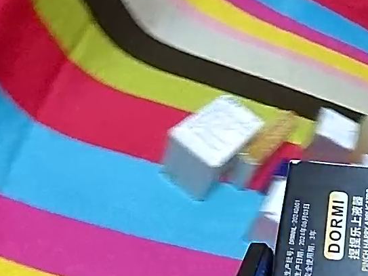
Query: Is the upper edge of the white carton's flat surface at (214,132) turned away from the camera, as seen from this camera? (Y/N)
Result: Y
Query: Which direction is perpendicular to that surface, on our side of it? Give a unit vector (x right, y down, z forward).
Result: (0.25, -0.65, -0.71)
